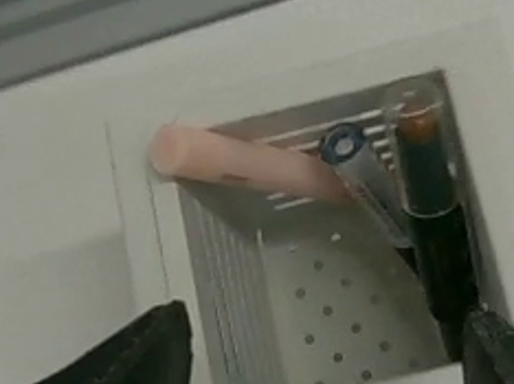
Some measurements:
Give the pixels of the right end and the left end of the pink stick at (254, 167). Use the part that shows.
(357, 188) and (148, 146)

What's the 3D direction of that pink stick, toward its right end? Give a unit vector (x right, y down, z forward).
x=0.74, y=0.13, z=0.66

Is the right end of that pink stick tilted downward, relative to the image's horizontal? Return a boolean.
true

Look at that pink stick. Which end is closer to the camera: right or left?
left

